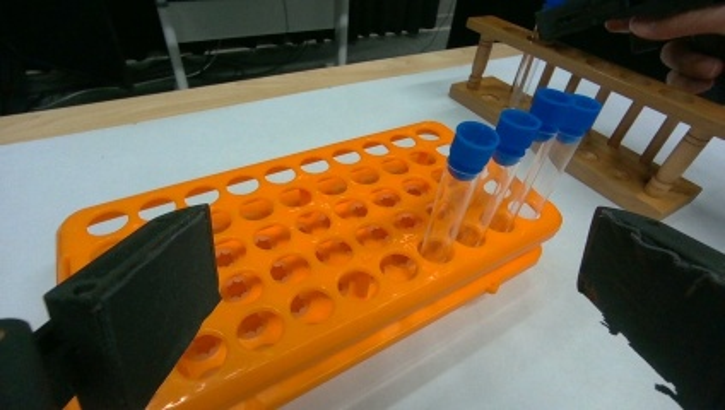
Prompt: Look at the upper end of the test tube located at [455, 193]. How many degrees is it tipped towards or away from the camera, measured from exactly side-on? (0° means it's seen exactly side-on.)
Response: 41 deg towards

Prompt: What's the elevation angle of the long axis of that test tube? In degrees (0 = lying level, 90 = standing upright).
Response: 88 deg

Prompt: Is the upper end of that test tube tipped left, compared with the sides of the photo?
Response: No

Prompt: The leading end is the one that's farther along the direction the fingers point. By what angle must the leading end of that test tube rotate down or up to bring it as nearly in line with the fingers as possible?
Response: Turn it 63 deg up

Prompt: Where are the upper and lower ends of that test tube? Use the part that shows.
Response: [480, 122] and [431, 260]

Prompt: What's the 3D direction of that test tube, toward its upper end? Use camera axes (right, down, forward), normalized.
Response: (0.09, -0.72, -0.69)

